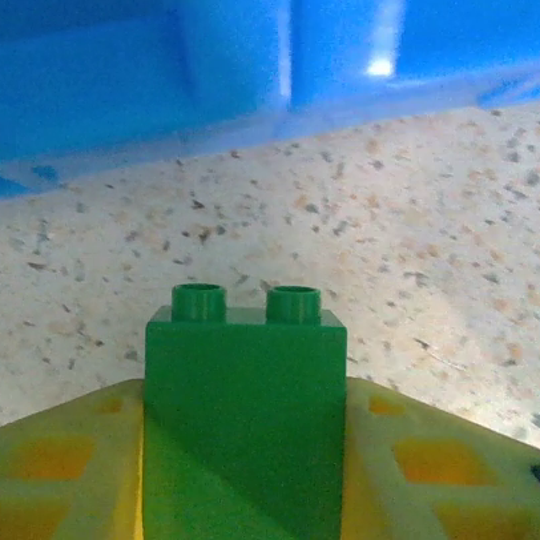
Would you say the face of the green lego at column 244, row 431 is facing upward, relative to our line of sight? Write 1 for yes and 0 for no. 0
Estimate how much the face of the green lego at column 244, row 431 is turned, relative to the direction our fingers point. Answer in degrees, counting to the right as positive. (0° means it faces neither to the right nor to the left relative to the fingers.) 2
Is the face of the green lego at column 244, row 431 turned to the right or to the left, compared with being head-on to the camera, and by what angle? right by 1°
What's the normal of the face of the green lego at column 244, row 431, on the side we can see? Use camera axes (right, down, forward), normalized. (0.07, 0.08, -0.99)
